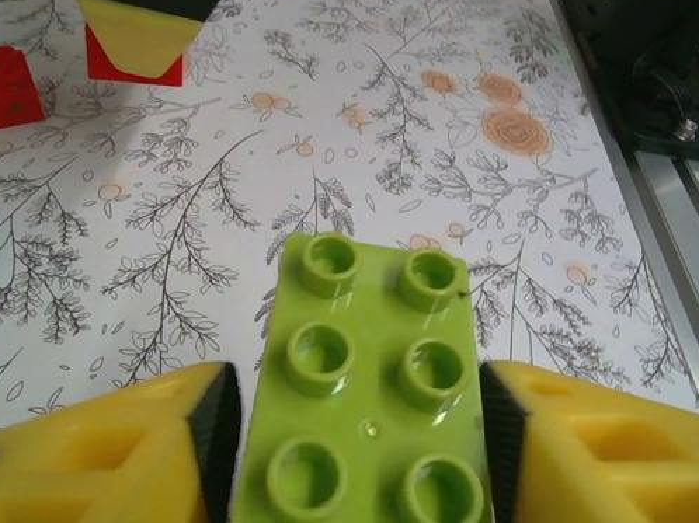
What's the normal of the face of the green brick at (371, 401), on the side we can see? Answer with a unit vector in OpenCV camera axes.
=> x=0.17, y=-0.56, z=-0.81
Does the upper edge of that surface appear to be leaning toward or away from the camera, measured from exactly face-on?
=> away
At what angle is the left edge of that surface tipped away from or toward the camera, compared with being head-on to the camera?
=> toward by 13 degrees
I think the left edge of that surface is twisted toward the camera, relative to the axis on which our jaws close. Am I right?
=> yes
